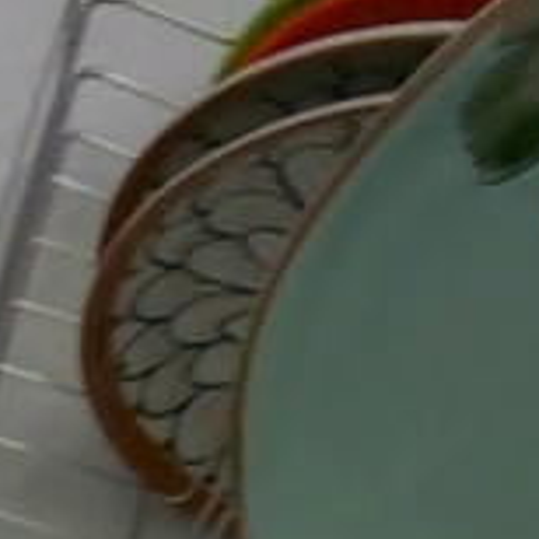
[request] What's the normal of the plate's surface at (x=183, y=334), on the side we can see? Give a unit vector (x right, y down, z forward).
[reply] [0.07, 0.65, -0.75]
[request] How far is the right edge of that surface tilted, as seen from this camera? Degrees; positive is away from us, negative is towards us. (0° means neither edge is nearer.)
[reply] 3
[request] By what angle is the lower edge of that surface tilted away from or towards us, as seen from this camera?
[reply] away by 43 deg
